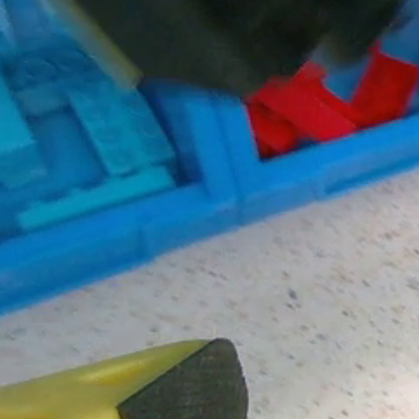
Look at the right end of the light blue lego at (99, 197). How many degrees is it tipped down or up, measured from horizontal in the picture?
Up by 17°
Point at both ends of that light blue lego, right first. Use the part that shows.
(171, 174) and (17, 222)
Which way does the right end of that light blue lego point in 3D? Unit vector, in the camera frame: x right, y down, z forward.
[0.94, -0.34, 0.11]
